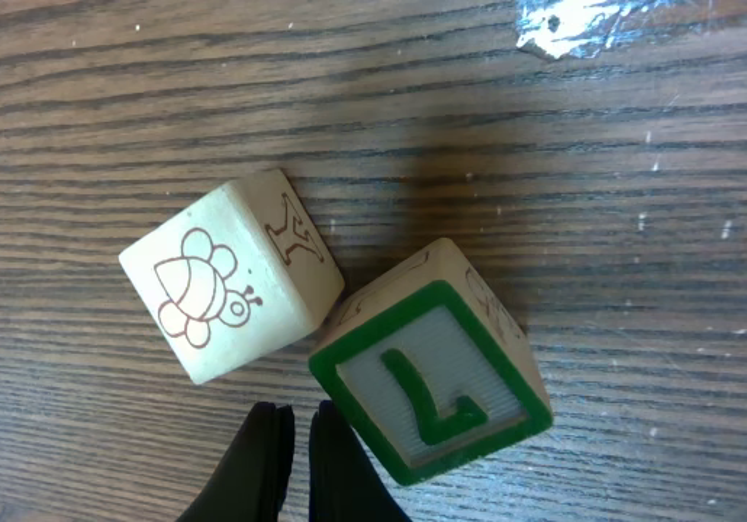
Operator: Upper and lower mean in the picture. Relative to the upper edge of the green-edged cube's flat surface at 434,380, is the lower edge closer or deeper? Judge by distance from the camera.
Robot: Deeper
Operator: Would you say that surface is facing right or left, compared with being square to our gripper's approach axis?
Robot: Left
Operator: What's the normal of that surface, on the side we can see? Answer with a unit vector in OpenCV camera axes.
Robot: [-0.14, 0.24, -0.96]
